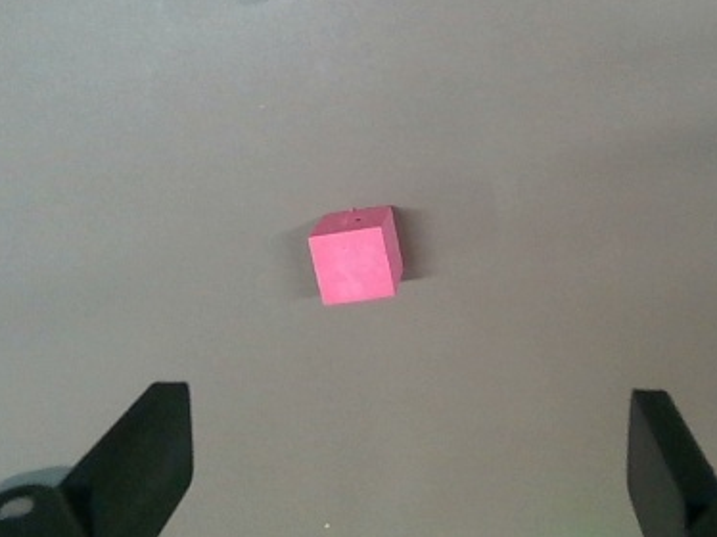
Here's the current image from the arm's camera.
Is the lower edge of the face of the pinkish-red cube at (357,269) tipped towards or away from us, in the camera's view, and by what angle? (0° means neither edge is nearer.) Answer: 21 degrees away
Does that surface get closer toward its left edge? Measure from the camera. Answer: No
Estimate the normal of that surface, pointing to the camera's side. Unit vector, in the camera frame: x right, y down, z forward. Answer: (-0.19, 0.35, -0.92)
